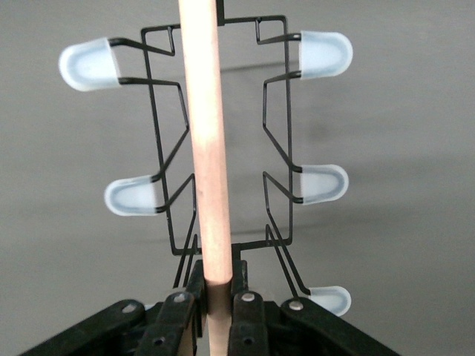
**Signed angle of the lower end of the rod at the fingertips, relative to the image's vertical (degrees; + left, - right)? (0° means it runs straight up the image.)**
-4

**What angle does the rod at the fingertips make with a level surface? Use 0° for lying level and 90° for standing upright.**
1°

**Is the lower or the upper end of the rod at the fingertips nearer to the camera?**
The upper end

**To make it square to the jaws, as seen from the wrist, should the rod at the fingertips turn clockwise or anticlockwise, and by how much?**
Turn it 2° clockwise

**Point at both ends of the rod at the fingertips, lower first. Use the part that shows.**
(224,355) and (197,0)

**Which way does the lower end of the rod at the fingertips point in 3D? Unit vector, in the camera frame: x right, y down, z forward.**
(0.05, 0.98, 0.21)

